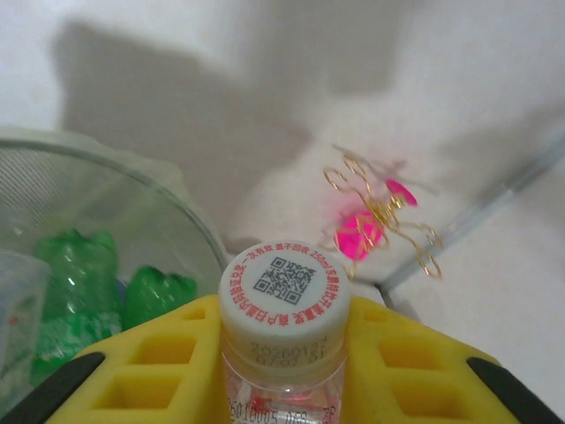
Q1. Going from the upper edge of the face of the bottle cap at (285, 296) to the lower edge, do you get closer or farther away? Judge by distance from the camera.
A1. Closer.

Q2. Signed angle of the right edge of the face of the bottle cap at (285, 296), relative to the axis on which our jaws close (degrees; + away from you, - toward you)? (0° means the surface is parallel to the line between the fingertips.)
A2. 0

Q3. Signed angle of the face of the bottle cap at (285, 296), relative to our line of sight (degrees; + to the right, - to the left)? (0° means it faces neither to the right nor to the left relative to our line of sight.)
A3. 1

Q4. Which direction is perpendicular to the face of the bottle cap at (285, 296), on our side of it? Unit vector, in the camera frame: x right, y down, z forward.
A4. [0.01, -0.84, -0.55]

